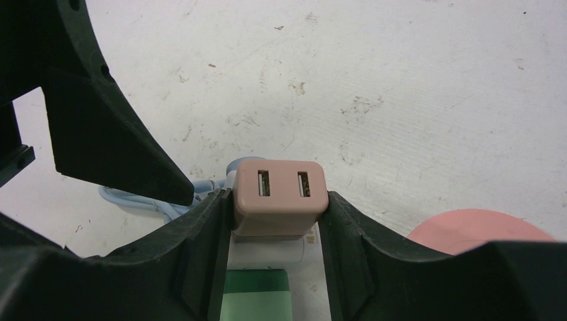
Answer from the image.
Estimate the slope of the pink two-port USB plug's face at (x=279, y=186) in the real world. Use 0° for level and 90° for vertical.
29°
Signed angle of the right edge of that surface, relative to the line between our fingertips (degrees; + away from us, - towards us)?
10
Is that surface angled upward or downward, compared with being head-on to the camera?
up
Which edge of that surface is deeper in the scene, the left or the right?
right
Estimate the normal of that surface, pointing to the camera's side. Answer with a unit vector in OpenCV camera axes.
x=0.19, y=-0.47, z=-0.86
